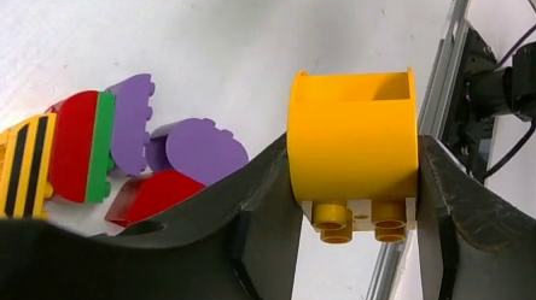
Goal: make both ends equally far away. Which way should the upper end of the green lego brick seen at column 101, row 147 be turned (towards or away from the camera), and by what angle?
turn it towards the camera by 5°

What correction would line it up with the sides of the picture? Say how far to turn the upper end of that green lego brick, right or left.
turn it left by 6°

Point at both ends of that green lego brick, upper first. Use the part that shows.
column 107, row 93 and column 95, row 202

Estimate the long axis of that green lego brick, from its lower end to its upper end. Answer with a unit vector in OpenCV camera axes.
x=0.02, y=-0.99, z=0.10

